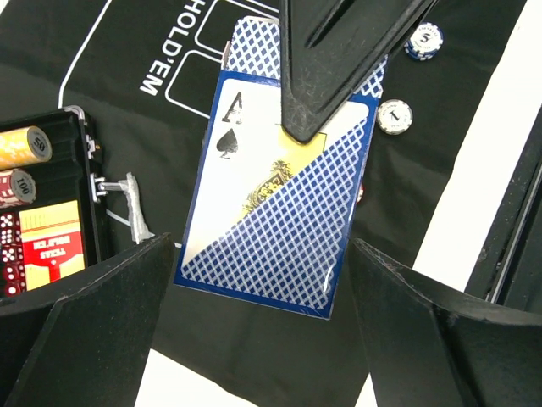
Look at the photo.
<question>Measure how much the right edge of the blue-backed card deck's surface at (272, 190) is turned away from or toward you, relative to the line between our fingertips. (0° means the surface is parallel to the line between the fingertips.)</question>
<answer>Toward by 4 degrees.</answer>
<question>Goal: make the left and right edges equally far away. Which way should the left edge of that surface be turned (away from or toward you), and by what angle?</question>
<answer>Turn it toward me by 4 degrees.</answer>
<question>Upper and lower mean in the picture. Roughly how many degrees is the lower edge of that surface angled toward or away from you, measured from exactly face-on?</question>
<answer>Toward by 6 degrees.</answer>
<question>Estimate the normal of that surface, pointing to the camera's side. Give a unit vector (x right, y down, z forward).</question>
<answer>[-0.08, -0.07, -0.99]</answer>
